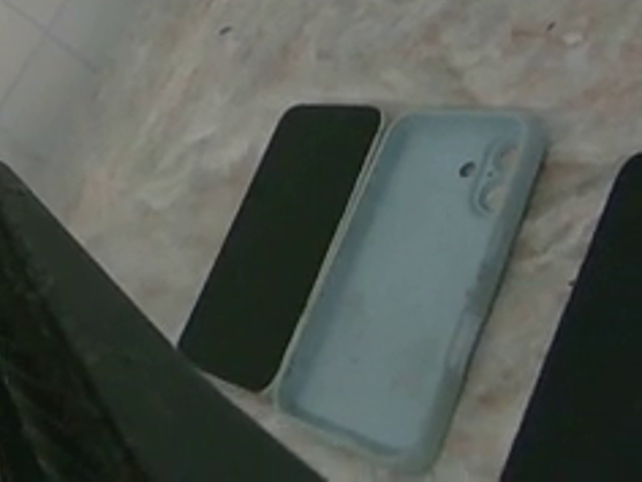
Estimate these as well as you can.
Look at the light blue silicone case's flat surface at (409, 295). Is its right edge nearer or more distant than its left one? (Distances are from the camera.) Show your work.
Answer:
Normal (right, down, forward): [-0.62, -0.49, -0.62]
Result: nearer
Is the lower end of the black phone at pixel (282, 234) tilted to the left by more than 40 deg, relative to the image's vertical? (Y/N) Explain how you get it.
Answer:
Ends: lower (216, 378); upper (346, 94)
Result: N
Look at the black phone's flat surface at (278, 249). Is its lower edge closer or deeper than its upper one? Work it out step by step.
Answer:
Normal (right, down, forward): [-0.63, -0.48, -0.61]
Result: closer
